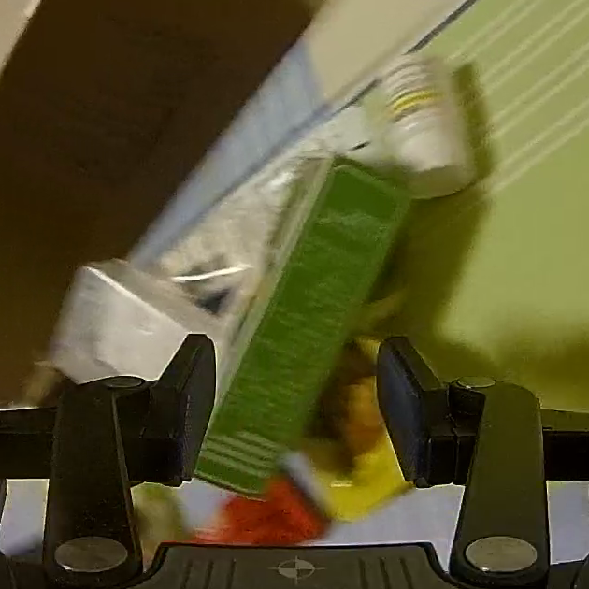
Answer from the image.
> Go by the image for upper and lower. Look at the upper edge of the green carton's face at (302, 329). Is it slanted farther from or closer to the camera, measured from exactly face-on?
Closer to the camera
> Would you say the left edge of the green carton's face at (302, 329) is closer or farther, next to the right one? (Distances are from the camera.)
Closer
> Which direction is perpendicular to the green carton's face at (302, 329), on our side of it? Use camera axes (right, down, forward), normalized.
(0.13, 0.20, -0.97)
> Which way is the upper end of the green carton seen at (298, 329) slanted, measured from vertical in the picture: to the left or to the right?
To the right
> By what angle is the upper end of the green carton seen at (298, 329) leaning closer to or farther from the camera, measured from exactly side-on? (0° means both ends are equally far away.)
Closer to the camera by 11°
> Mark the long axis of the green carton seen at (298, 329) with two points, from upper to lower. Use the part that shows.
(364, 166) and (230, 490)
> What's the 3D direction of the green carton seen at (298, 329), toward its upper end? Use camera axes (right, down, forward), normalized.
(0.37, -0.92, -0.13)
